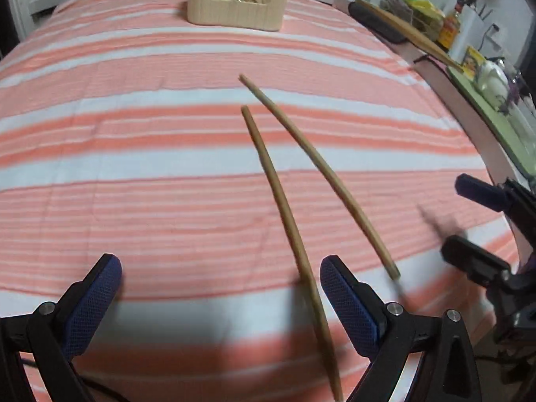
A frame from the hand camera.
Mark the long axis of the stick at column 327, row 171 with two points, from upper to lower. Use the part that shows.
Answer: column 240, row 74 and column 397, row 279
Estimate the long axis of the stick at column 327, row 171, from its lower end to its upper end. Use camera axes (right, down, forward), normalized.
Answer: [-0.51, -0.80, 0.32]
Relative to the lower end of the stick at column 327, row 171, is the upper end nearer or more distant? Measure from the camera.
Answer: more distant
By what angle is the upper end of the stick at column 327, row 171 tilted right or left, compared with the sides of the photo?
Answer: left by 37°
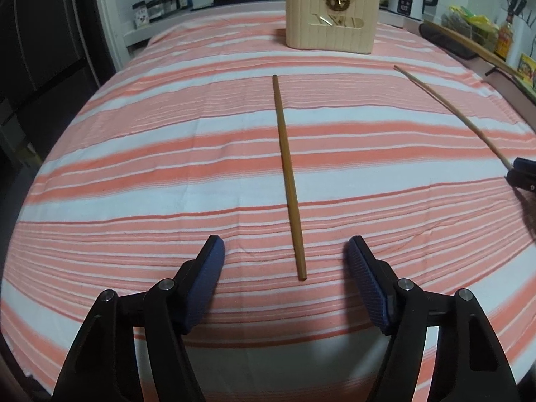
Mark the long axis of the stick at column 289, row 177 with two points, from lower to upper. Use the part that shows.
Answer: column 302, row 280 and column 274, row 74
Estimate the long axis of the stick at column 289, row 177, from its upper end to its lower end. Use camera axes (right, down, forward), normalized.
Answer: [0.05, 0.82, -0.56]
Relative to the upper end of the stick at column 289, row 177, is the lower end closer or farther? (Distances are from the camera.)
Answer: closer
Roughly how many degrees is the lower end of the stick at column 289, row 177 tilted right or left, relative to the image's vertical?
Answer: right by 8°
